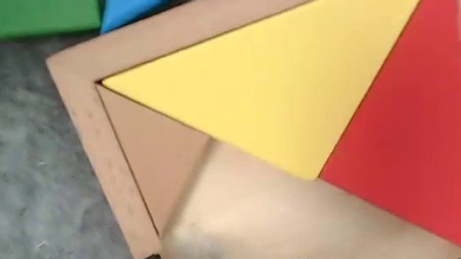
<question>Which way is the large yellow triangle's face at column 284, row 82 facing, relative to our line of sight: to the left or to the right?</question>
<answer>right</answer>
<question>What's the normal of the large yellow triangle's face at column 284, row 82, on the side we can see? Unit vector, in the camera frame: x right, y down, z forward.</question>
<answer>[0.16, 0.09, -0.98]</answer>
